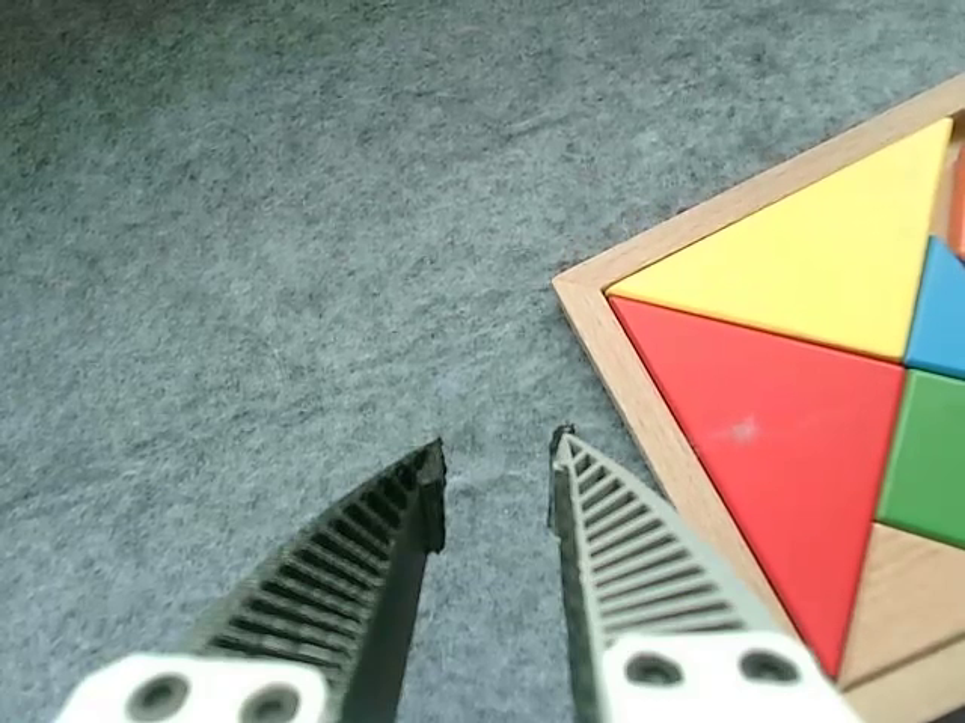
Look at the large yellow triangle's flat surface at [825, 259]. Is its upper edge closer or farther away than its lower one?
Farther away.
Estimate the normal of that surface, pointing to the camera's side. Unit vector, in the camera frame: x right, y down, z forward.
(-0.25, -0.38, -0.89)
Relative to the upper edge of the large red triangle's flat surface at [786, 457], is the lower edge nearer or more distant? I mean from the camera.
Nearer.
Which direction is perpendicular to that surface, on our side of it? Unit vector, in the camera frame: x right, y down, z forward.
(-0.26, -0.36, -0.90)
